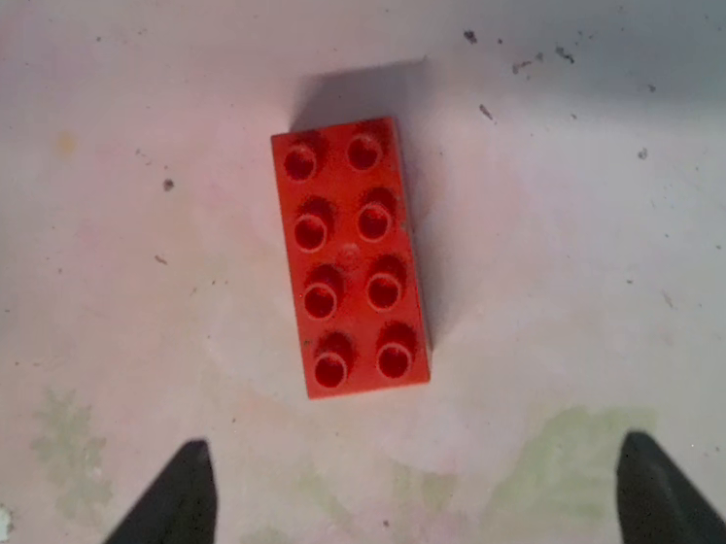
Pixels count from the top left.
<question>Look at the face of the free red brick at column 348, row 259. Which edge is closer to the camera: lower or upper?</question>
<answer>upper</answer>
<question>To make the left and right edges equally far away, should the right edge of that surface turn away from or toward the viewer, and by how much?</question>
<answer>turn it 7° away from the viewer</answer>
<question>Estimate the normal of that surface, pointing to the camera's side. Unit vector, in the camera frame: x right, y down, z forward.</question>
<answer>x=-0.09, y=0.21, z=-0.97</answer>
